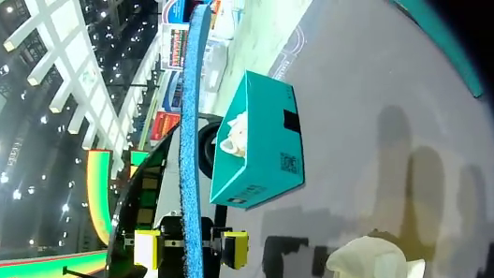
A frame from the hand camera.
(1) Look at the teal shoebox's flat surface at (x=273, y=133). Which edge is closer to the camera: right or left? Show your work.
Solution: Normal (right, down, forward): x=0.37, y=-0.47, z=-0.80
Result: Left.
